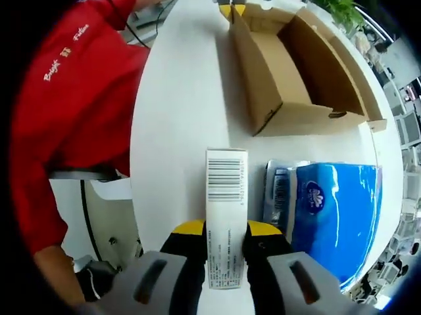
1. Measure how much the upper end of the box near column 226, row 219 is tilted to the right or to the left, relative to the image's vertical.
1 degree to the right.
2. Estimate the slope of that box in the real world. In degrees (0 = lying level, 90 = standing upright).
1 degree.
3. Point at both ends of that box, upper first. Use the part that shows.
column 227, row 148 and column 224, row 289
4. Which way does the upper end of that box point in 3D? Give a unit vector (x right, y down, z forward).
x=0.02, y=-0.99, z=0.14
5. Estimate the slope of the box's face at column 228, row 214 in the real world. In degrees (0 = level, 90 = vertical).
1 degree.
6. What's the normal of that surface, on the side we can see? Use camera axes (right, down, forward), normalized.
x=-0.04, y=-0.14, z=-0.99
